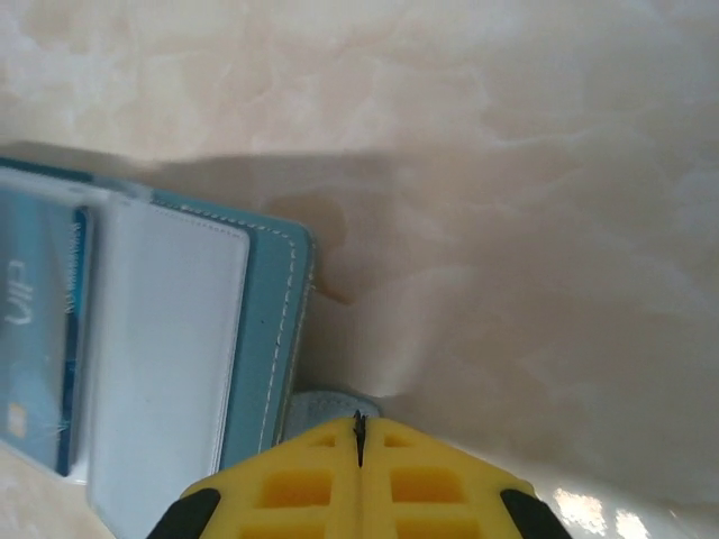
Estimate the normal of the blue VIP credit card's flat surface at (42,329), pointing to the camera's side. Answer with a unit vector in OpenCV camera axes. [-0.41, 0.08, -0.91]
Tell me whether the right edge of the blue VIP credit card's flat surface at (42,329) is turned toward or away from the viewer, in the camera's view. toward
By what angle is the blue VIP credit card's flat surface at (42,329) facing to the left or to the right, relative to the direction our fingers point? left by 26 deg
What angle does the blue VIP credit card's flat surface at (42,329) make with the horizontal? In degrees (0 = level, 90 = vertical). 2 deg
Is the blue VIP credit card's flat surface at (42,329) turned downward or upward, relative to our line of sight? down
